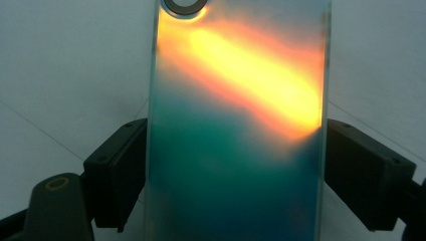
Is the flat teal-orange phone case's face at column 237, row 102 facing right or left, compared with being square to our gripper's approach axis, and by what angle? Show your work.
Normal (right, down, forward): (-0.02, -0.07, -1.00)
Fingers: (-0.01, -0.31, 0.95)
Result: 1° left
